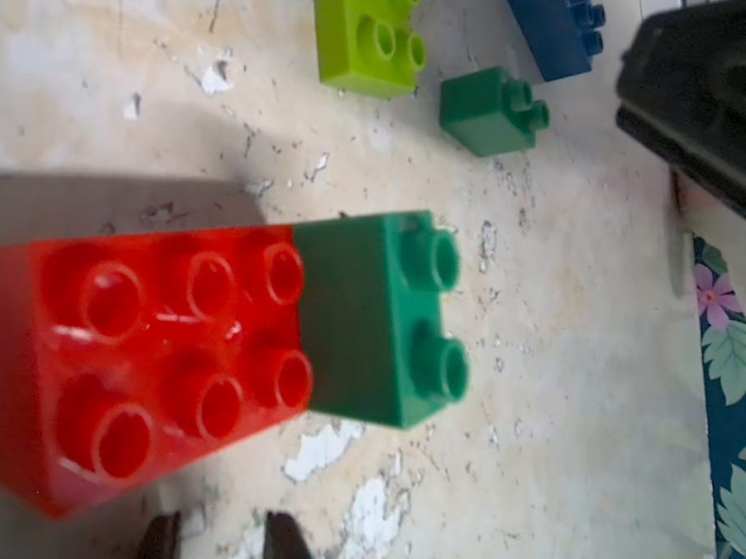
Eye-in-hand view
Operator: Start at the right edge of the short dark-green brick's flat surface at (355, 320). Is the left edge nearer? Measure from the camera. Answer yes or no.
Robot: no
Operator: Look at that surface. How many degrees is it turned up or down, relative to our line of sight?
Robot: down by 8 degrees
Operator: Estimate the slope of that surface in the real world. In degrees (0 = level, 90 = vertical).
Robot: 78 degrees
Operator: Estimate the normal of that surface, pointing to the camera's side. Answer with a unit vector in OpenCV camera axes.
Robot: (-0.35, 0.08, -0.93)
